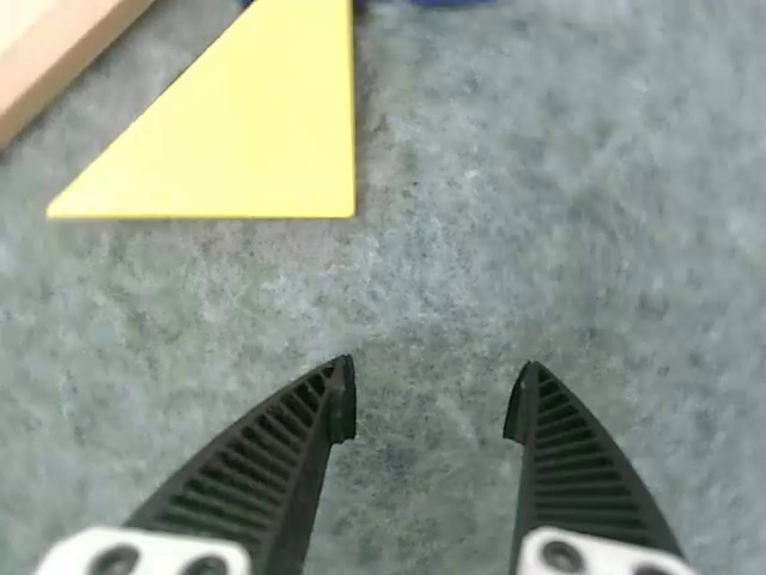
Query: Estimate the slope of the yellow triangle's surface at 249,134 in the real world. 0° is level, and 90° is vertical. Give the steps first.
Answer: Normal (right, down, forward): (0.16, -0.11, -0.98)
Up: (0.19, -0.07, -0.98)
Result: 3 degrees
